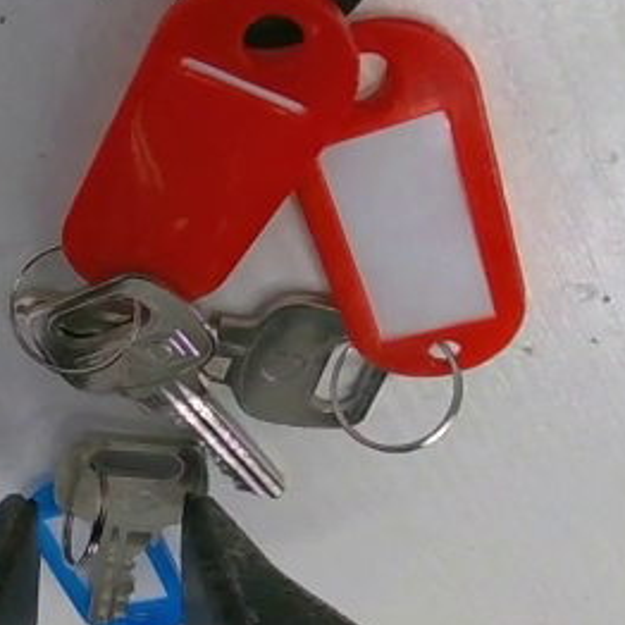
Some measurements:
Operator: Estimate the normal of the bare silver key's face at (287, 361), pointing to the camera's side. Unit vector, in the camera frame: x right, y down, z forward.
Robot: [0.01, 0.66, -0.75]
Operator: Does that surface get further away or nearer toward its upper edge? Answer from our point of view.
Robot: nearer
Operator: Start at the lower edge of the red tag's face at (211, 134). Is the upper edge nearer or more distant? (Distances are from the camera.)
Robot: nearer
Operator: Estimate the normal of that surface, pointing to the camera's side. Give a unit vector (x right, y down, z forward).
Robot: [0.04, 0.72, -0.69]
